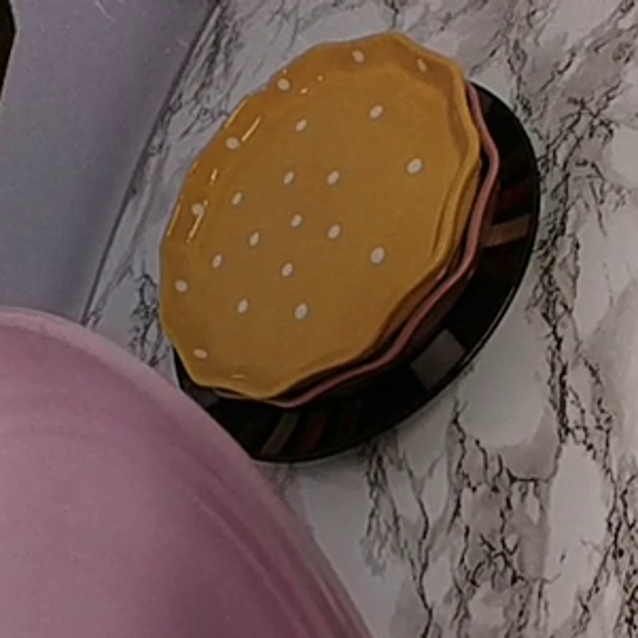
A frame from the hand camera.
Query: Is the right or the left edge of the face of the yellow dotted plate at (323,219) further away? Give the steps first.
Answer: Normal (right, down, forward): x=-0.63, y=-0.31, z=-0.71
Result: Left
